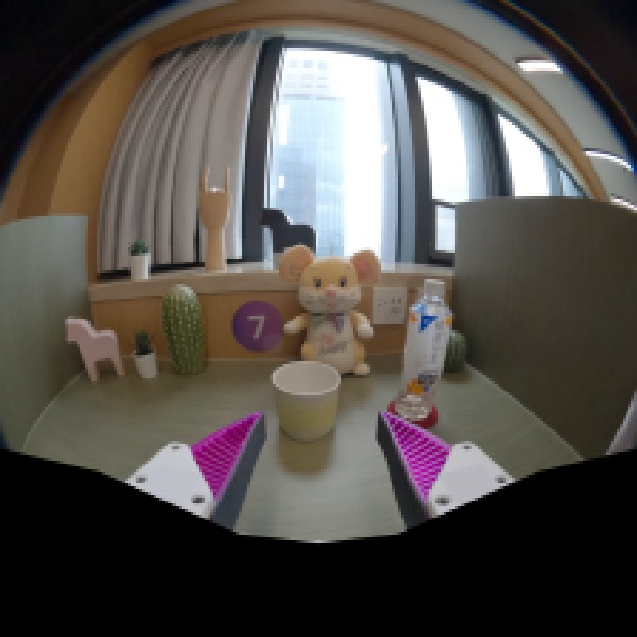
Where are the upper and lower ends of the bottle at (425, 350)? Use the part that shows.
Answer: (434, 279) and (410, 420)
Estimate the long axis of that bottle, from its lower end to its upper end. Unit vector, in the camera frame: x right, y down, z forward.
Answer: [0.04, -0.97, -0.22]
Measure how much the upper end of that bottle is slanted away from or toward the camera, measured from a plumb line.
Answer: away from the camera by 4 deg
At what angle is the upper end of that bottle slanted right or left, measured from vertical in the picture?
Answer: right by 10 deg
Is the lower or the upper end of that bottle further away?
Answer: the lower end
